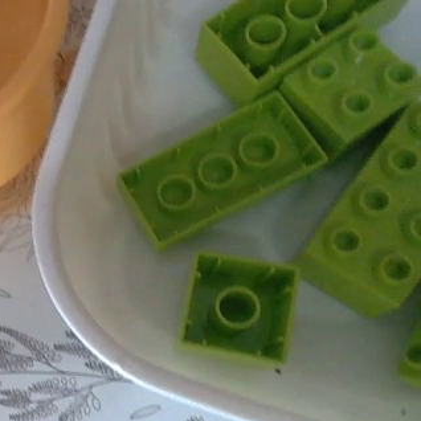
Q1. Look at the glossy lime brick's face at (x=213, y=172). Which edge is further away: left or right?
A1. the right edge

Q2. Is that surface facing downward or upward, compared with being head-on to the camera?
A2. upward

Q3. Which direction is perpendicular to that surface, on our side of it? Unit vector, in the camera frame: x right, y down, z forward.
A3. x=0.17, y=-0.32, z=-0.93

